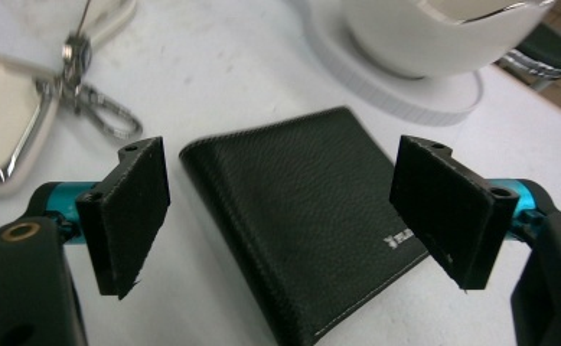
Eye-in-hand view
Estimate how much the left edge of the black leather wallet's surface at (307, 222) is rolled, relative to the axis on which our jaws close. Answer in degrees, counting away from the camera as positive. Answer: -16
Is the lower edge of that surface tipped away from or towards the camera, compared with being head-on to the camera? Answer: towards
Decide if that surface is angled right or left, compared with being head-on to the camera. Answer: right
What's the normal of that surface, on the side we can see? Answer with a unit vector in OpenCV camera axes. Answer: x=0.34, y=-0.55, z=-0.76
